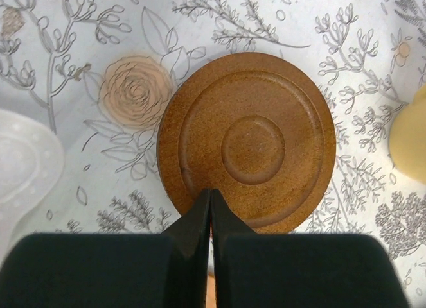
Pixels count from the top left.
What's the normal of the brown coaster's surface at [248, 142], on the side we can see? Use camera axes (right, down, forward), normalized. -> x=0.23, y=0.09, z=-0.97
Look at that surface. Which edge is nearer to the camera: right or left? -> The left edge
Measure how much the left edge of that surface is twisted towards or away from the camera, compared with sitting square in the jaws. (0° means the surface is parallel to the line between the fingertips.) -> 13° towards the camera
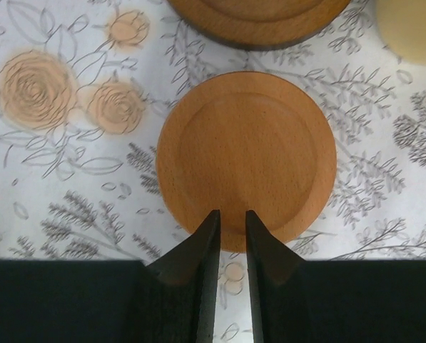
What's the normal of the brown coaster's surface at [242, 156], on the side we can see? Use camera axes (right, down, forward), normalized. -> x=-0.06, y=0.07, z=-1.00
